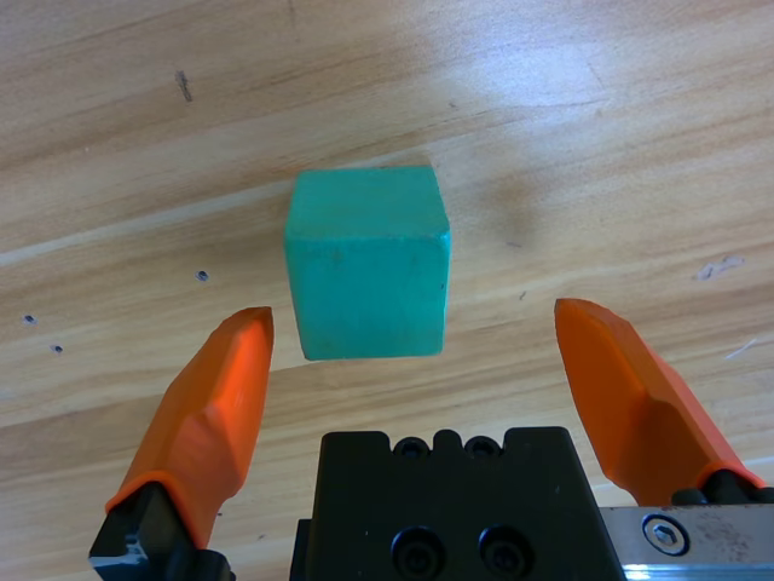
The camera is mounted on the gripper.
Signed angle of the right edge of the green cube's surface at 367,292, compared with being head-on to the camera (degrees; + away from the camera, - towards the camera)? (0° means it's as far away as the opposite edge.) 1
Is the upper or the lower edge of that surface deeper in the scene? Lower
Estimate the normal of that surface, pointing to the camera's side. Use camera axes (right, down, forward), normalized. [0.05, 0.60, -0.80]
